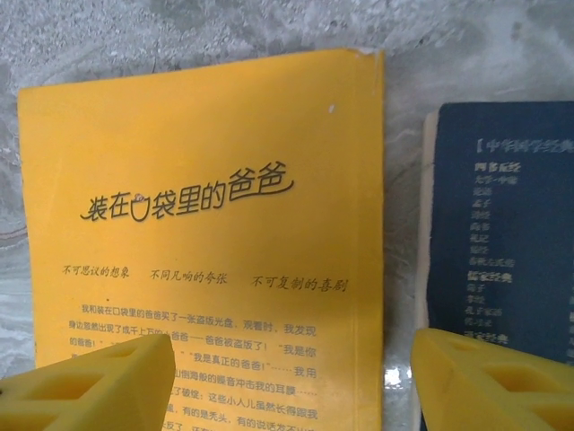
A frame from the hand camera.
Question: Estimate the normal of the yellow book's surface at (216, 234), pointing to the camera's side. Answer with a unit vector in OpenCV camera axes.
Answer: x=-0.27, y=0.06, z=-0.96

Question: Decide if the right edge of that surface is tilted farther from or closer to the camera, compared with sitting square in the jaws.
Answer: closer

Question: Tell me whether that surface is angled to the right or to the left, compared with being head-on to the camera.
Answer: left

